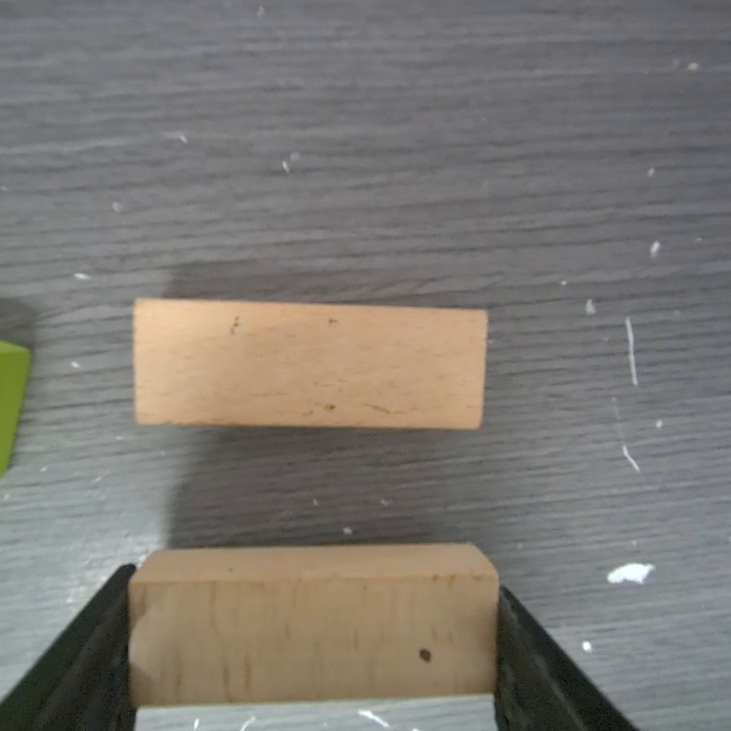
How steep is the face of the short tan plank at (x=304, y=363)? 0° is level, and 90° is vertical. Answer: 2 deg
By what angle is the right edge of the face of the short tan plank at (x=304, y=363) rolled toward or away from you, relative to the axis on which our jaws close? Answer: Away by 3 deg
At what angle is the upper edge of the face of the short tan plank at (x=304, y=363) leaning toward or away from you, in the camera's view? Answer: Toward by 3 deg
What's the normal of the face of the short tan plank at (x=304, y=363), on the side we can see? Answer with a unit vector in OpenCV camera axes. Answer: [0.12, 0.06, -0.99]
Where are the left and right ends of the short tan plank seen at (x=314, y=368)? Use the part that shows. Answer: (x=133, y=365) and (x=485, y=370)
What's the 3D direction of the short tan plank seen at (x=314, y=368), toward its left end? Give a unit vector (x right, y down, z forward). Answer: [-0.99, -0.01, -0.12]
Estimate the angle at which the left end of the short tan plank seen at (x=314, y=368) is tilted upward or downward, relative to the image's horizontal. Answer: Up by 1 deg
